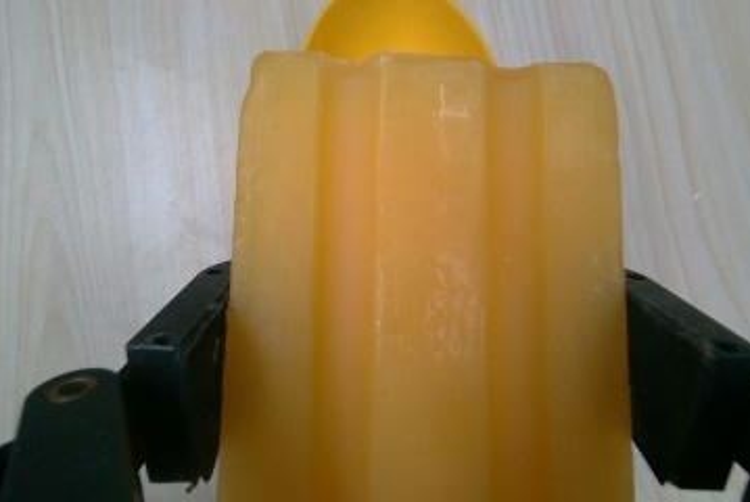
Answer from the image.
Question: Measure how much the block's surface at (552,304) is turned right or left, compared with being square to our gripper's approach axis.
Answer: 0°

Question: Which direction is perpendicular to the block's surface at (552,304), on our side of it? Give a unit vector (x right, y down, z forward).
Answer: (0.01, -0.09, -1.00)

